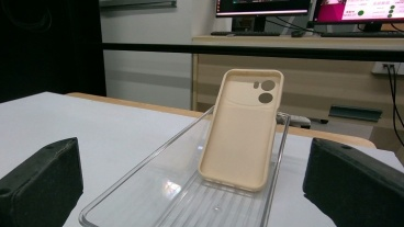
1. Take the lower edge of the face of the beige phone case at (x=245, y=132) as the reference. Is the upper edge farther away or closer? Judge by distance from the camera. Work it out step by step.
Normal (right, down, forward): (-0.16, -0.56, -0.81)
Result: farther away
